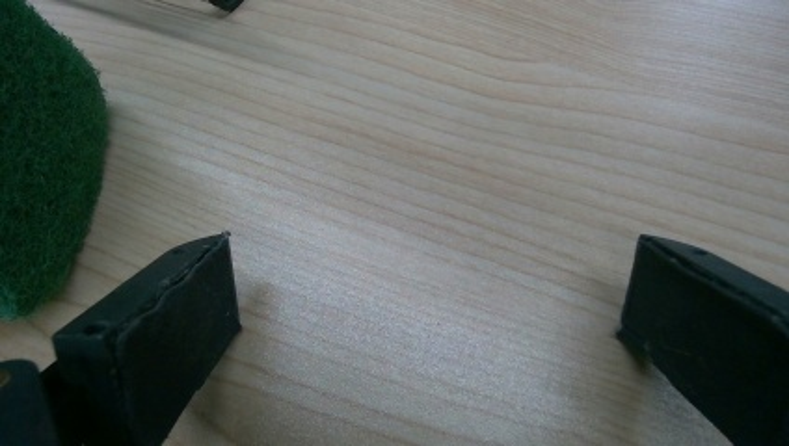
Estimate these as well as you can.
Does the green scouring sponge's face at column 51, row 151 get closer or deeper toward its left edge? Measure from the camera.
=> closer
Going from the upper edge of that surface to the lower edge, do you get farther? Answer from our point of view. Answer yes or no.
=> no
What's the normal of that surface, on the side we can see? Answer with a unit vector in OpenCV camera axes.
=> [0.99, -0.08, 0.08]
